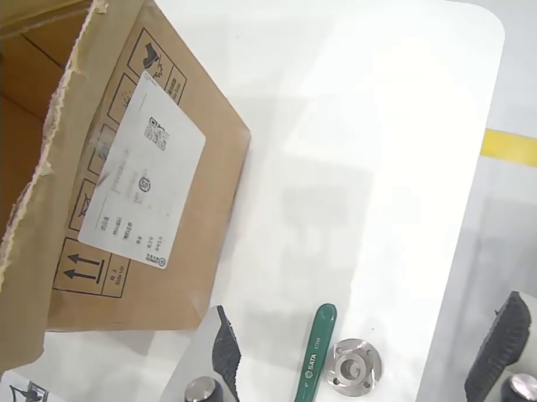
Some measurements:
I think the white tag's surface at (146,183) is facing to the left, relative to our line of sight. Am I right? No.
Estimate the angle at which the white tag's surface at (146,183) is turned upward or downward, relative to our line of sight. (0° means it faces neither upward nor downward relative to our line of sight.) Downward by 3 degrees.
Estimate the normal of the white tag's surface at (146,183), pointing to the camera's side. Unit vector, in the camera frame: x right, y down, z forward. [0.91, 0.09, -0.41]
